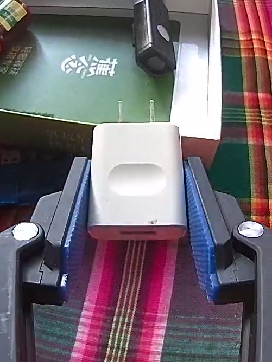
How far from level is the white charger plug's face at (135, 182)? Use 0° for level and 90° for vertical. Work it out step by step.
Normal (right, down, forward): [-0.02, -0.29, -0.96]
Up: [-0.04, -0.44, -0.90]
Result: 9 degrees
